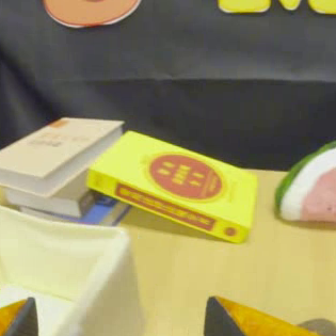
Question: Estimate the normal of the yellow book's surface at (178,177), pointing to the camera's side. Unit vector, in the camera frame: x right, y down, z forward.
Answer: x=0.25, y=-0.79, z=-0.57

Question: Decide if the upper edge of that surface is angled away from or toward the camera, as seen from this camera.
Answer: away from the camera

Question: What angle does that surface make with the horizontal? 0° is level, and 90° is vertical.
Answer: 20 deg

